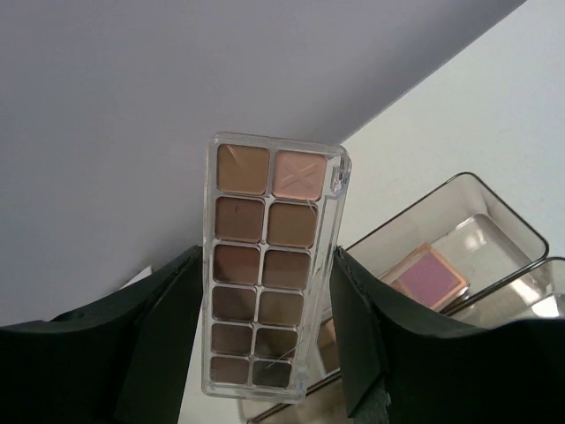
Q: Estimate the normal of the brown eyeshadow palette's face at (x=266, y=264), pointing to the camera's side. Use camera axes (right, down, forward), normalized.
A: x=0.04, y=0.31, z=-0.95
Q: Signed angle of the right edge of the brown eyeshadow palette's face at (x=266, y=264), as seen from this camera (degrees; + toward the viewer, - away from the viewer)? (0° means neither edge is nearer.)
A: 0
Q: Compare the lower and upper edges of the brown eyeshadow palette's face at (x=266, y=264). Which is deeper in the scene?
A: lower
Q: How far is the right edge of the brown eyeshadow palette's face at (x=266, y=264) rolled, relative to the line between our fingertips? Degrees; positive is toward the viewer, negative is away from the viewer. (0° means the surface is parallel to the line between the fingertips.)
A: -2
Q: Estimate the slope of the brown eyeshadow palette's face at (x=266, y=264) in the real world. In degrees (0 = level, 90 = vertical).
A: 62°
